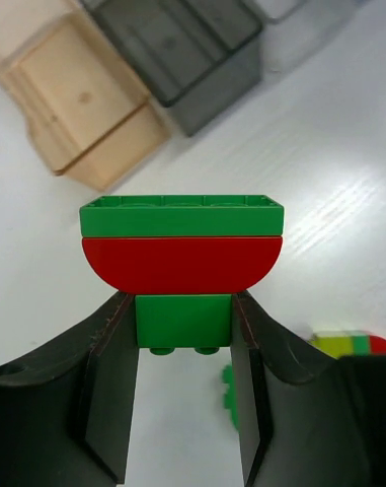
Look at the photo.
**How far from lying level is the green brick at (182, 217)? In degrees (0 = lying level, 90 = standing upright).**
14 degrees

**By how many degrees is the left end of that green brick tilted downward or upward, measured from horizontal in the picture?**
2 degrees down

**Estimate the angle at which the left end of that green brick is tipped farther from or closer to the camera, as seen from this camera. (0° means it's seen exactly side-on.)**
1 degree closer

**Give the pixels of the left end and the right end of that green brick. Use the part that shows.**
(80, 220) and (283, 214)

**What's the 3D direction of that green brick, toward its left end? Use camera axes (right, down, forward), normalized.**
(-1.00, 0.03, -0.04)

